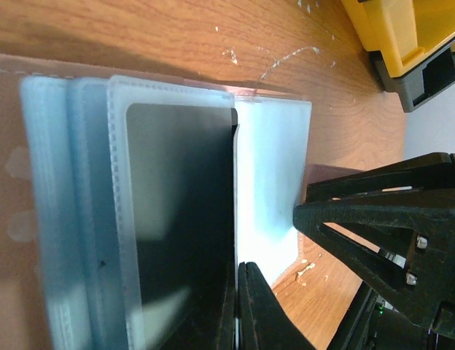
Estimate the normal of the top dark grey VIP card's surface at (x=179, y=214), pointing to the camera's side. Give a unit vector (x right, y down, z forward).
(0.79, 0.07, -0.61)

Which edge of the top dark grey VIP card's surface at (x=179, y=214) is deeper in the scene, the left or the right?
the right edge

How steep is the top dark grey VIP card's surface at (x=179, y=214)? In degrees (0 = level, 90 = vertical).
1°

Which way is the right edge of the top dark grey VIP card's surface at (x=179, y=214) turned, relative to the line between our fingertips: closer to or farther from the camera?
farther from the camera

